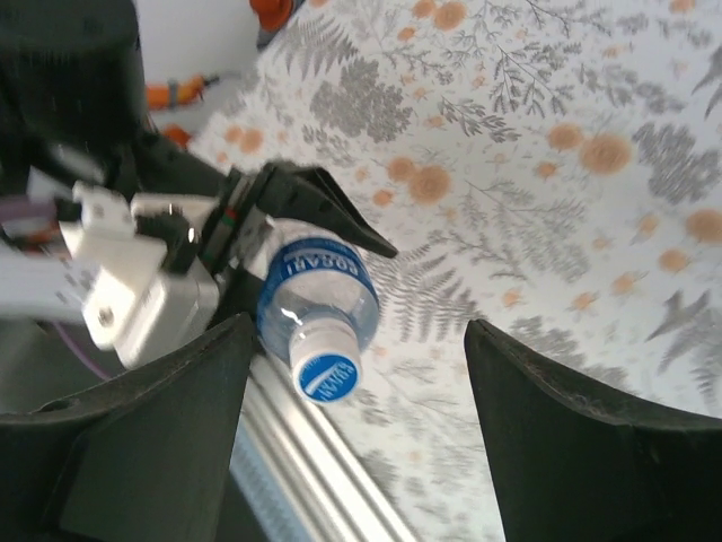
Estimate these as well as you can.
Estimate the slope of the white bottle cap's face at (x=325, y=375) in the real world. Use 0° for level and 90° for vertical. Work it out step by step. Normal (right, down, forward): x=0.14, y=0.34, z=-0.93
Up: x=-0.43, y=-0.25, z=-0.87
Result: 49 degrees
